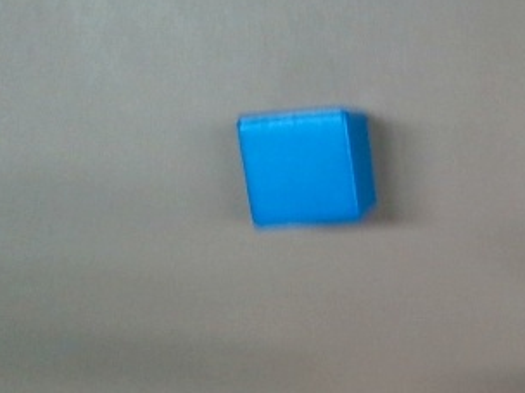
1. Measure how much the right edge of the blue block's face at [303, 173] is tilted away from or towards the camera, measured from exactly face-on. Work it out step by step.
Normal (right, down, forward): x=-0.28, y=0.14, z=-0.95
Result: 13° towards
